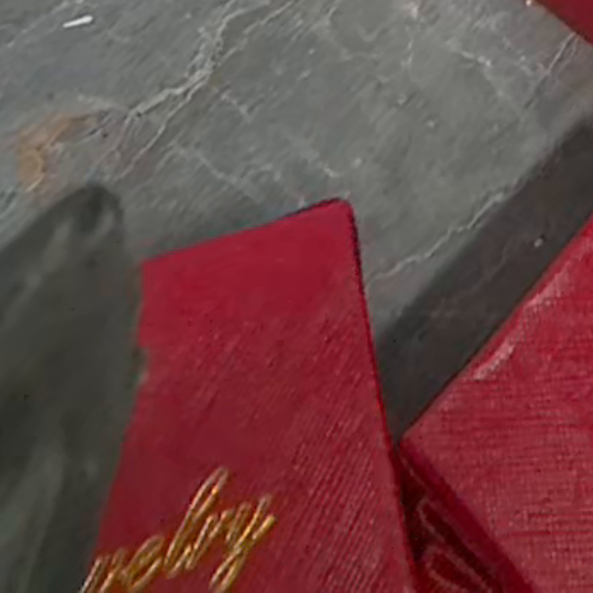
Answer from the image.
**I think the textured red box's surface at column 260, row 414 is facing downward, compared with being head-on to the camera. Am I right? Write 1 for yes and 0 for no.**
0

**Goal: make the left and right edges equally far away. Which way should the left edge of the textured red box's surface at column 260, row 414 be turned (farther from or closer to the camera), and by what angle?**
turn it 3 degrees farther from the camera

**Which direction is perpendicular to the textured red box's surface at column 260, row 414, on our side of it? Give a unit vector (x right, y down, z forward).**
x=0.07, y=-0.37, z=-0.93

